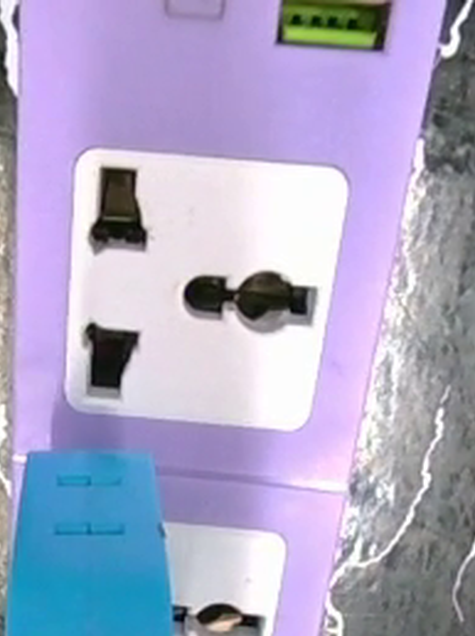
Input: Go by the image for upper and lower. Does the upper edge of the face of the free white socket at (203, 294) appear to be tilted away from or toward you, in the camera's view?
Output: toward me
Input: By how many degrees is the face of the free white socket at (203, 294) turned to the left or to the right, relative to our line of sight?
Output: 2 deg to the right
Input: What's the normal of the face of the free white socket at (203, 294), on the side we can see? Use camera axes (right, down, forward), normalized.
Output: (0.07, 0.24, -0.97)
